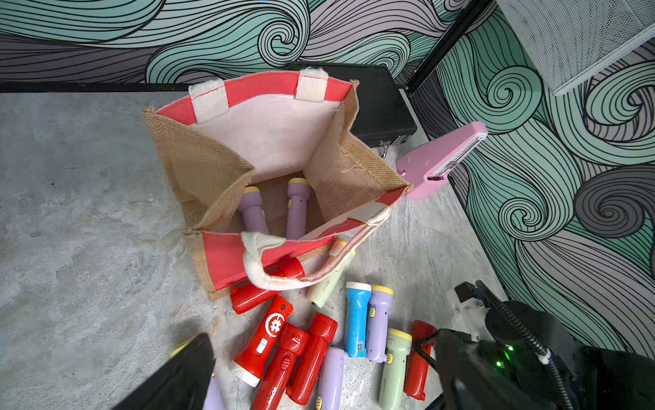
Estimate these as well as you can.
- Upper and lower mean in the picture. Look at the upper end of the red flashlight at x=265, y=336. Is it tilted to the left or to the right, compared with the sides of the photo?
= right
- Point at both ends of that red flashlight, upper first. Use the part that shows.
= x=285, y=299 and x=241, y=379
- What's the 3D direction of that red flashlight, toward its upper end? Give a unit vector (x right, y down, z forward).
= (0.41, -0.67, 0.62)
